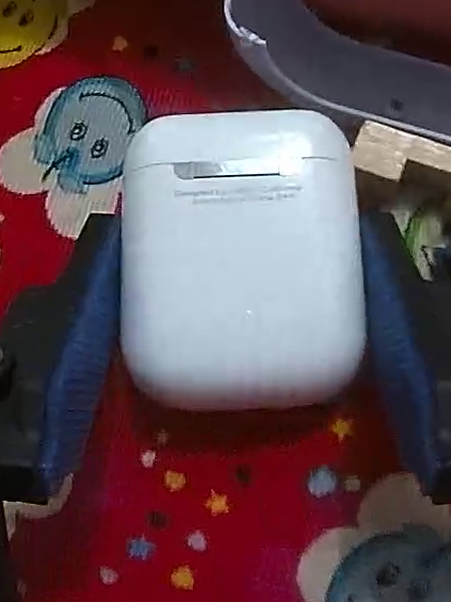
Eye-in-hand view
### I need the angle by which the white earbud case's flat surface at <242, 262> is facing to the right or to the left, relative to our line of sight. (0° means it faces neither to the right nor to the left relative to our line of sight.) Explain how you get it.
Normal (right, down, forward): (-0.06, -0.10, -0.99)
Result: left by 2°

